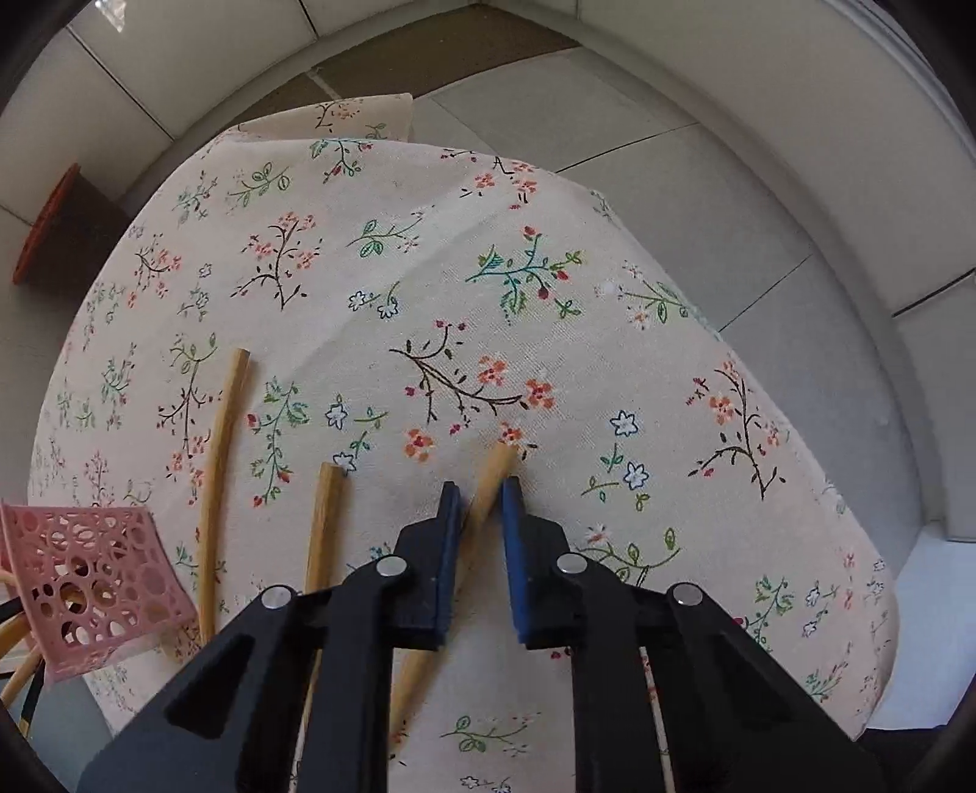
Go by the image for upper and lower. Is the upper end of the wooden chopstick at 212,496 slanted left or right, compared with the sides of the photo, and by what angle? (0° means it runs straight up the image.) right by 7°
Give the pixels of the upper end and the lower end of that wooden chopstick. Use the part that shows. 243,349 and 208,645
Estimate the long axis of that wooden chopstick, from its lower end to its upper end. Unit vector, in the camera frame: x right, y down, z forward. x=0.23, y=-0.96, z=0.14
